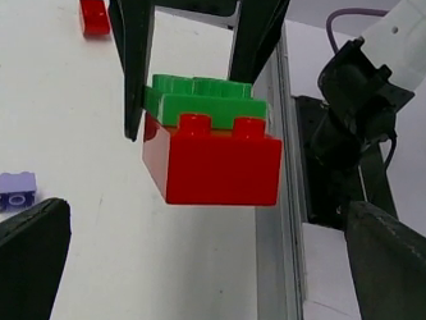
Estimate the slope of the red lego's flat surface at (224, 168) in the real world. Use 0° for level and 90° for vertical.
46 deg

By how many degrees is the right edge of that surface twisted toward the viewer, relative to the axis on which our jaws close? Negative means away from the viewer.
-16

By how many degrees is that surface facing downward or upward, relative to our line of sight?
7 deg downward

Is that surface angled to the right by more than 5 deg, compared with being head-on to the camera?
yep

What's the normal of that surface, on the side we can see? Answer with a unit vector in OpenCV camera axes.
x=0.24, y=0.11, z=-0.96

